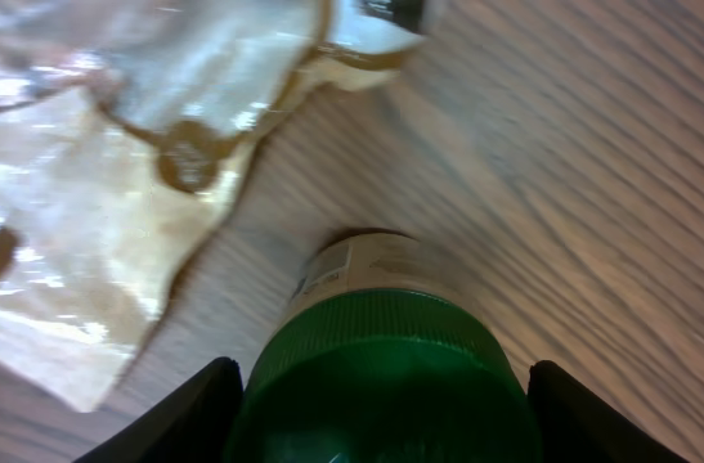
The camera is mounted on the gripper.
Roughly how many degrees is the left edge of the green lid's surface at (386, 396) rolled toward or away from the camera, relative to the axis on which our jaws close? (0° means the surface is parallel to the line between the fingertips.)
5° toward the camera
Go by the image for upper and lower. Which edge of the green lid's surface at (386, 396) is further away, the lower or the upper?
the lower edge
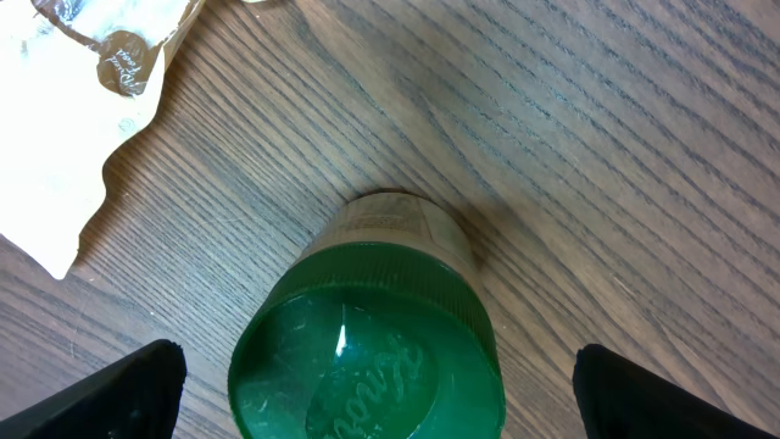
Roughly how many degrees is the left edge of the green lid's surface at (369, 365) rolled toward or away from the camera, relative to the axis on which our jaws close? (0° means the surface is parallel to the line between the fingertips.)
4° away from the camera
